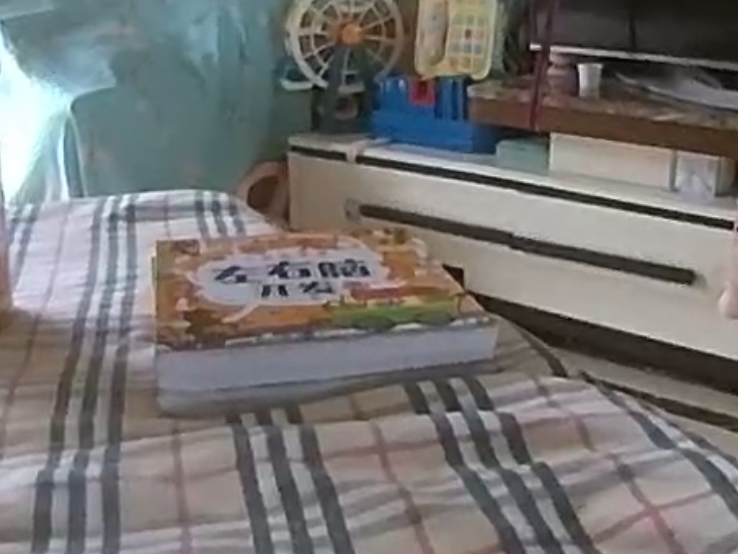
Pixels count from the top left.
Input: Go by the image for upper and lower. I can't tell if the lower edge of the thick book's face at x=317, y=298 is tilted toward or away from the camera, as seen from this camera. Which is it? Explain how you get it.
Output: Normal (right, down, forward): x=0.00, y=-0.94, z=-0.33
Result: toward
